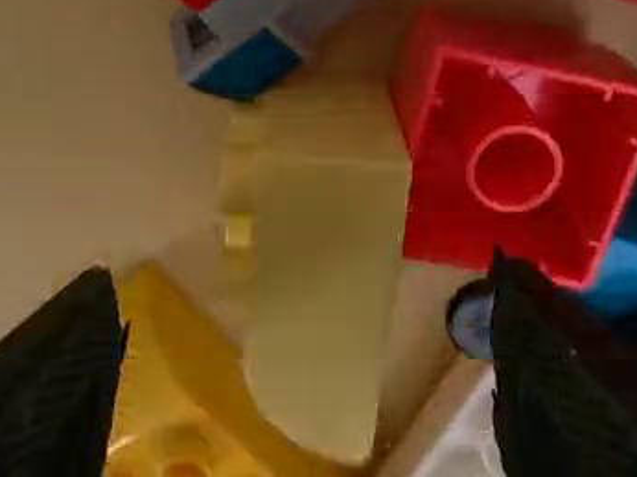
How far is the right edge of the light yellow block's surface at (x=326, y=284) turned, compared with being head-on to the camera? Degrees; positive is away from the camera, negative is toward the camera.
0
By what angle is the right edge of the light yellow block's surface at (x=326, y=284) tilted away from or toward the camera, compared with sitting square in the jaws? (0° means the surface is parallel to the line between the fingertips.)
toward the camera by 1 deg
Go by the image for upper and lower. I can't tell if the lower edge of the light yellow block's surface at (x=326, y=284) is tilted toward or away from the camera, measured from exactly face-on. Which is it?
away from the camera
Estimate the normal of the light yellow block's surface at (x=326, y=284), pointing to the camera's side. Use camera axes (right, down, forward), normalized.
x=0.00, y=0.54, z=-0.84
